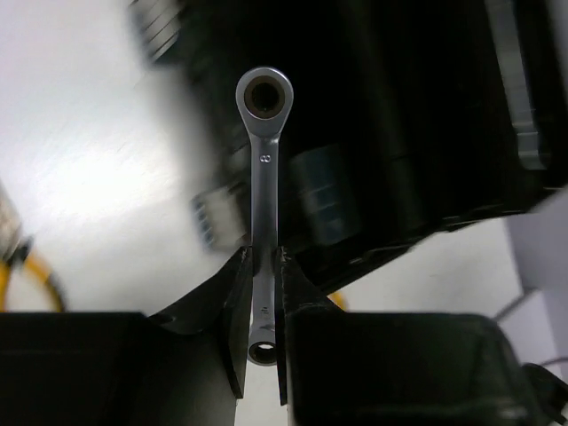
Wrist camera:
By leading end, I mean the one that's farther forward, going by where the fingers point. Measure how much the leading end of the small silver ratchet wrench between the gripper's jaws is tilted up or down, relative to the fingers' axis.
up by 67°
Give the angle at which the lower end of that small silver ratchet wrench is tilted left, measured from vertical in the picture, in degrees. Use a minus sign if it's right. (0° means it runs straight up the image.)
0
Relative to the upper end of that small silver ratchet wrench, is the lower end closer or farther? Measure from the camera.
farther
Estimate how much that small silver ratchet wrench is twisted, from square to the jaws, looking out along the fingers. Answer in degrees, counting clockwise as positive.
2
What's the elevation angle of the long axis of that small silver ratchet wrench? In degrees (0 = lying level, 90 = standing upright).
27°
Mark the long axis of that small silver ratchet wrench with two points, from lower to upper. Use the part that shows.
(263, 365) and (265, 67)
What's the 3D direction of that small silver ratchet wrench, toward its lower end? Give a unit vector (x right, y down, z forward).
x=-0.03, y=0.89, z=0.45
